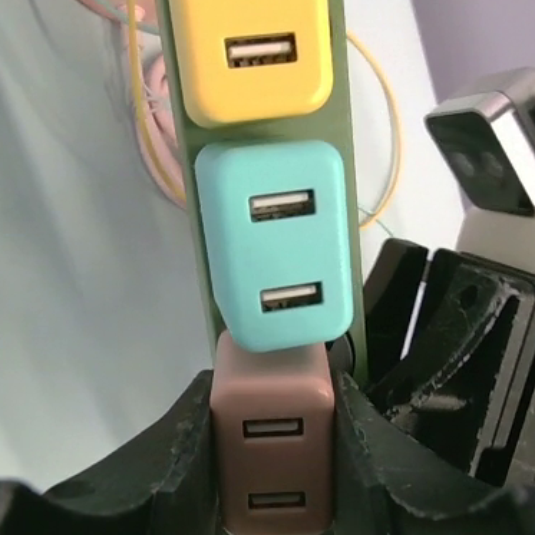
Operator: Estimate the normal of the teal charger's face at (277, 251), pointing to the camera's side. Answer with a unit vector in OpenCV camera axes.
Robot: x=0.09, y=0.25, z=-0.96
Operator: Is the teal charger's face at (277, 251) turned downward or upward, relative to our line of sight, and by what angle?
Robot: 13 degrees downward
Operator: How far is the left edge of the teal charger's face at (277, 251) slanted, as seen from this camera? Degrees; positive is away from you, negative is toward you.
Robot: -6
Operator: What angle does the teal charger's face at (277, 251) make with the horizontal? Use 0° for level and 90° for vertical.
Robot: 42 degrees
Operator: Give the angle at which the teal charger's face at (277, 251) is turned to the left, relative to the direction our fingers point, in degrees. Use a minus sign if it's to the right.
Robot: -7
